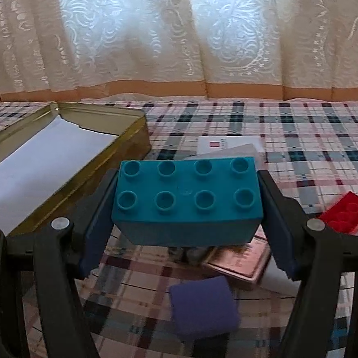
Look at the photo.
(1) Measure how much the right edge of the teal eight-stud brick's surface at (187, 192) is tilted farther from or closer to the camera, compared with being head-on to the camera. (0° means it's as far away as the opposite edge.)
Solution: closer to the camera by 5 degrees
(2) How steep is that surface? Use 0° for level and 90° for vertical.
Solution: 22 degrees
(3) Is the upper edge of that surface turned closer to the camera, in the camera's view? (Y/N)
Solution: N
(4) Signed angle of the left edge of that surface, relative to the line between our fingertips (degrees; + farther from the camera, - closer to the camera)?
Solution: 5
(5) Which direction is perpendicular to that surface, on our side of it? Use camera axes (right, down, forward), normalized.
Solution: (-0.10, -0.48, -0.87)
